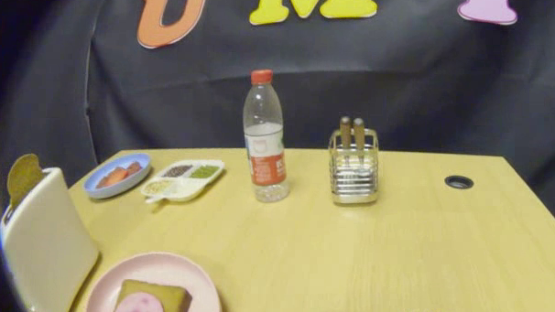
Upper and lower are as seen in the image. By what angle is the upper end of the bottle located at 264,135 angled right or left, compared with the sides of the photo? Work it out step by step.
Ends: upper 262,69; lower 273,201
Result: Left by 5 deg
